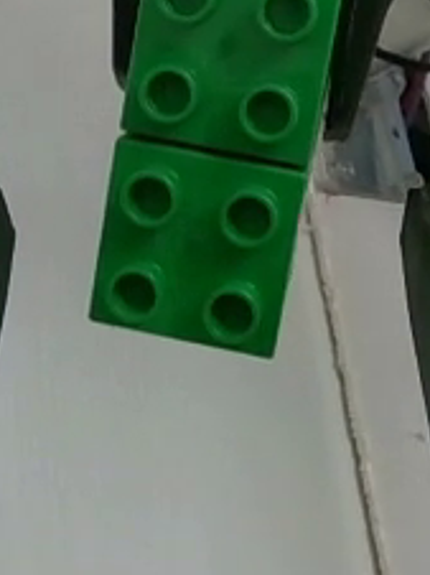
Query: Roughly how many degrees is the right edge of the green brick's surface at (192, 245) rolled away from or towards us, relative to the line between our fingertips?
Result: towards us by 5°
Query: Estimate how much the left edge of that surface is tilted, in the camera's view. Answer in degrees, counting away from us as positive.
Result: 8
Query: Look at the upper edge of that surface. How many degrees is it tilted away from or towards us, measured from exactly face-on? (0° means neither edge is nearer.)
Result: towards us by 8°
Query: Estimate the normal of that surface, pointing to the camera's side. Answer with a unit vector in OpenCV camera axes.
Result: (-0.11, 0.18, -0.98)
